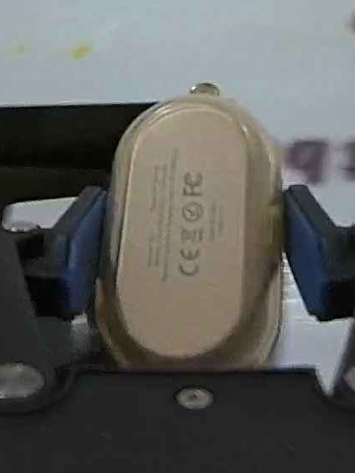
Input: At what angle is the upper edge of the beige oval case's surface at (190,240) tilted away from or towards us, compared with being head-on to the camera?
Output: away from us by 20 degrees
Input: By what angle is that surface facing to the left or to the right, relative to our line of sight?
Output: to the left by 6 degrees
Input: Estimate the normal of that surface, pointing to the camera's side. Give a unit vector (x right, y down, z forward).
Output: x=-0.12, y=-0.34, z=-0.93
